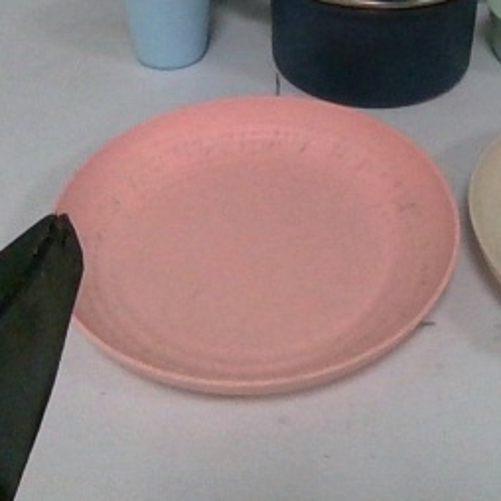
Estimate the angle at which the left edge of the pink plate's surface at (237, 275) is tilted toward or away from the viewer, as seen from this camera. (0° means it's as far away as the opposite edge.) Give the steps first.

Normal (right, down, forward): [-0.02, -0.71, -0.70]
Result: 2 degrees away from the viewer.

